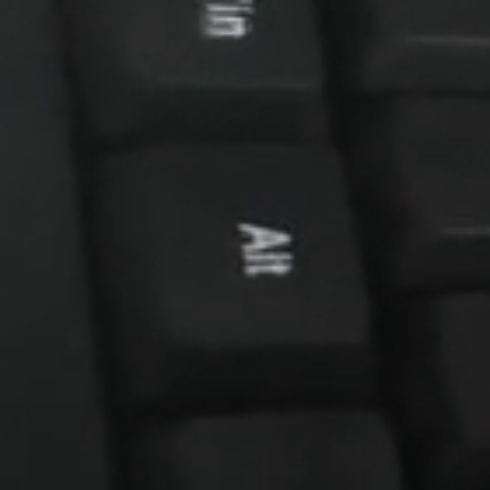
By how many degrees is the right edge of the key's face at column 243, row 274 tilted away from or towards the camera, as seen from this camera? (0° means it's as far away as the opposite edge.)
2 degrees towards.
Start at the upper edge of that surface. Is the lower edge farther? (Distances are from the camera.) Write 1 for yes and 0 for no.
0
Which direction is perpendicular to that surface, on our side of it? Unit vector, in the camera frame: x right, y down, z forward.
[-0.03, -0.59, -0.81]
